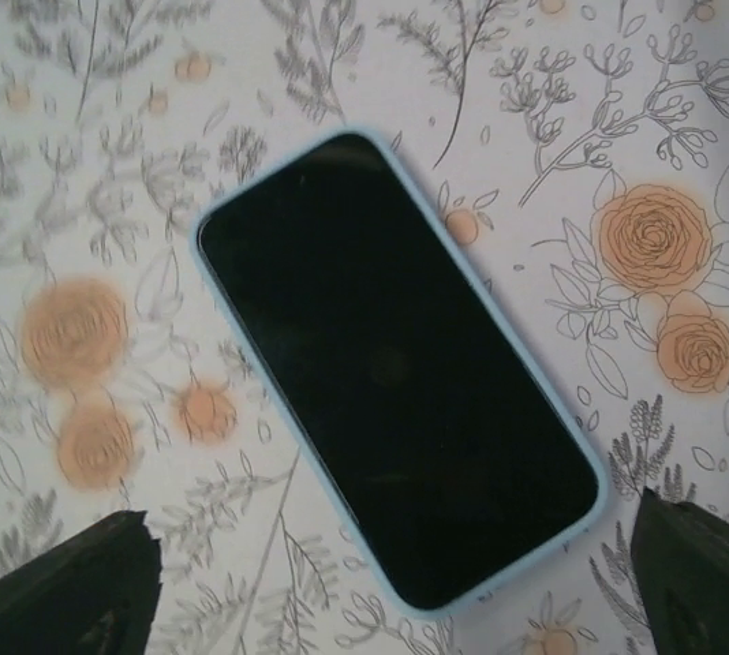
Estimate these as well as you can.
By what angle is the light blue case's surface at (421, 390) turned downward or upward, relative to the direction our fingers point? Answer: 34 degrees up.
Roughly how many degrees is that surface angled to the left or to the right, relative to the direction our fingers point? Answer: 1 degree left.
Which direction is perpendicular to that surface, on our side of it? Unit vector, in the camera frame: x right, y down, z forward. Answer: (-0.10, -0.15, -0.98)
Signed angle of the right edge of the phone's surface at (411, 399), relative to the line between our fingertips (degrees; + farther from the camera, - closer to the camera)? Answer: -1
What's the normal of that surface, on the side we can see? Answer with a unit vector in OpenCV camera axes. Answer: (-0.10, -0.16, -0.98)
